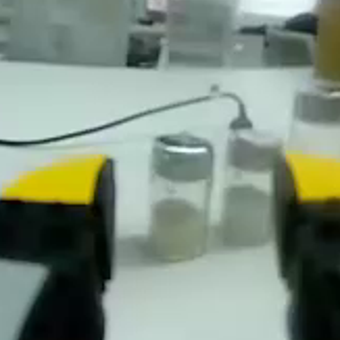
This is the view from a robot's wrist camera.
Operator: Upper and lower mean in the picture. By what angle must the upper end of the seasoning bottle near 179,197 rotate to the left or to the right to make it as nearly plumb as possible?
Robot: turn it right by 3 deg
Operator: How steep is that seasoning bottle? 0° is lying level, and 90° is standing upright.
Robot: 87 deg
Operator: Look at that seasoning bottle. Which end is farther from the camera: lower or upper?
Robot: lower
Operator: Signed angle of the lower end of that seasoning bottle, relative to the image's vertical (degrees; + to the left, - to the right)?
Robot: 2
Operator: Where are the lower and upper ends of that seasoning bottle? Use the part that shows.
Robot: 177,260 and 181,134
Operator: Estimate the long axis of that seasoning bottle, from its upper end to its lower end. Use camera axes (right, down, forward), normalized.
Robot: (-0.03, 0.93, 0.35)
